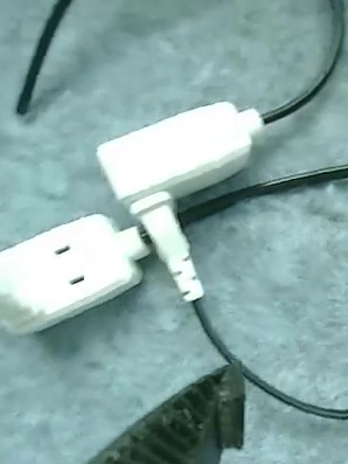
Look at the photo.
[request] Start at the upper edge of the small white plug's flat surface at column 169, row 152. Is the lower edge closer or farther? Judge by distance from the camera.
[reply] Closer
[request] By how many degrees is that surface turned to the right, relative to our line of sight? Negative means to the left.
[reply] -12
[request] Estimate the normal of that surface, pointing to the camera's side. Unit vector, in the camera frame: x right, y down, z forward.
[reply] x=-0.19, y=-0.13, z=-0.97
